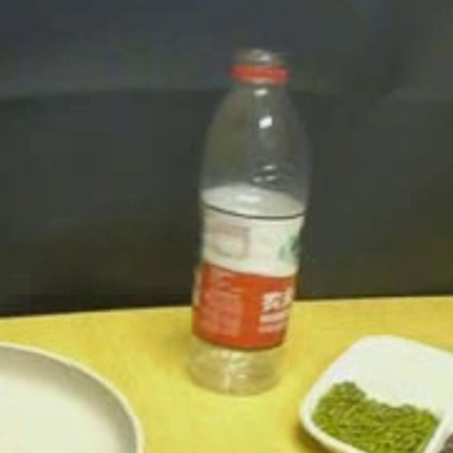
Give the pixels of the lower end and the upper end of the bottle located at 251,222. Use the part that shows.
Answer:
231,394 and 257,50
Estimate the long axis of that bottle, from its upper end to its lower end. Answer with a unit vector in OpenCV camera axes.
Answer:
x=-0.09, y=0.99, z=0.14
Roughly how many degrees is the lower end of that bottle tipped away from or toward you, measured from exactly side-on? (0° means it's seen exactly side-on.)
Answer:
Away by 8 deg
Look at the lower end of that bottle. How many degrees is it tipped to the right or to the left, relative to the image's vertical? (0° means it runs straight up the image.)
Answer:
Left by 4 deg
